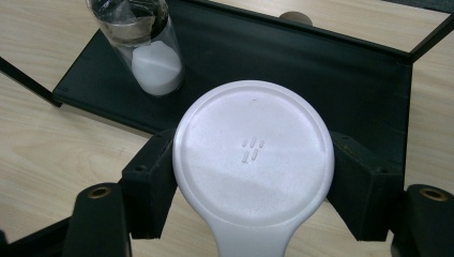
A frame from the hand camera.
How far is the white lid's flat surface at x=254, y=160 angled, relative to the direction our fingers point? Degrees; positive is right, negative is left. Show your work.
Normal (right, down, forward): x=-0.04, y=-0.36, z=-0.93
Fingers: x=-0.01, y=-0.29, z=0.96
Result: -4
